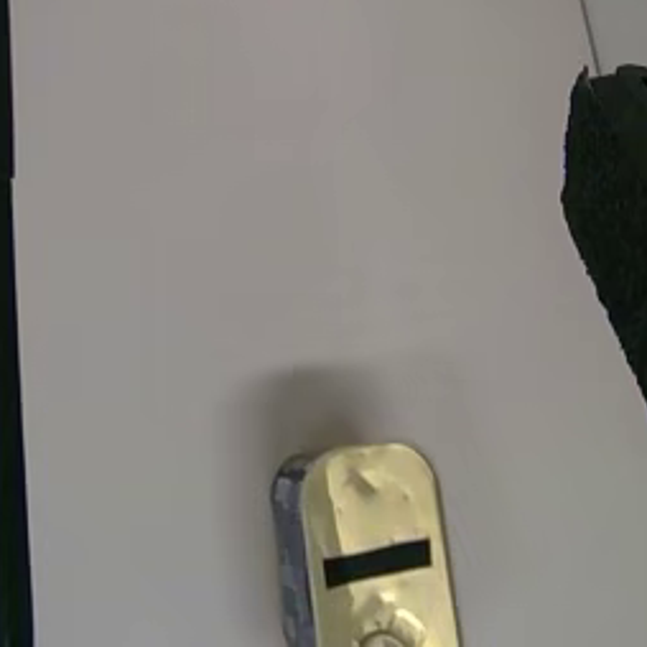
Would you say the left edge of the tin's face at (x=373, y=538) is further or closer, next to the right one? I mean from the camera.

Closer

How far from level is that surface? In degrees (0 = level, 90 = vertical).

2°

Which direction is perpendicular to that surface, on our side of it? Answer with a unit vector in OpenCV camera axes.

(0.32, -0.06, -0.94)

